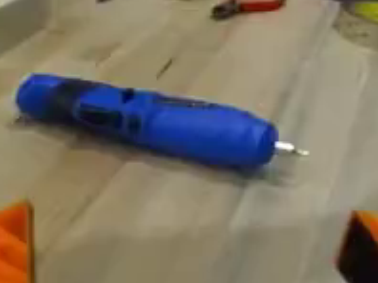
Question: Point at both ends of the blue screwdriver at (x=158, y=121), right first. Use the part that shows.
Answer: (x=308, y=154) and (x=18, y=90)

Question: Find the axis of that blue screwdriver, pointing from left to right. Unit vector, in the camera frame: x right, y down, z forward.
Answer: x=0.97, y=0.23, z=-0.12

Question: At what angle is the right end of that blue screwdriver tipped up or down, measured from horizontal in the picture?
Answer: Down by 12°.

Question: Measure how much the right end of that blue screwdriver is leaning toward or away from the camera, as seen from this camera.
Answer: Toward the camera by 10°.

